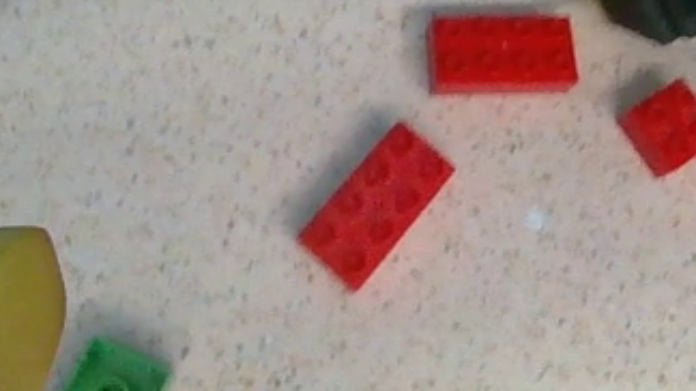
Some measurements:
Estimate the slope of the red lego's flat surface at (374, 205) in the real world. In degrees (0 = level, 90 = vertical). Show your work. Normal (right, down, forward): [0.09, -0.13, -0.99]
Up: [0.07, -0.15, -0.99]
Result: 2°.
